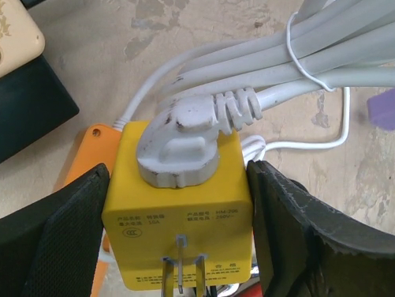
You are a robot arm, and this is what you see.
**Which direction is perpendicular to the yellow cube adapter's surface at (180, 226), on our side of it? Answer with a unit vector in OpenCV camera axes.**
x=0.07, y=0.58, z=-0.81

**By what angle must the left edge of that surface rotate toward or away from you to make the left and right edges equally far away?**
turn it away from me by 3 deg

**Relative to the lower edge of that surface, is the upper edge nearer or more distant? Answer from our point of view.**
nearer

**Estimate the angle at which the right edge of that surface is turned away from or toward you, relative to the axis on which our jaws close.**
away from me by 5 deg

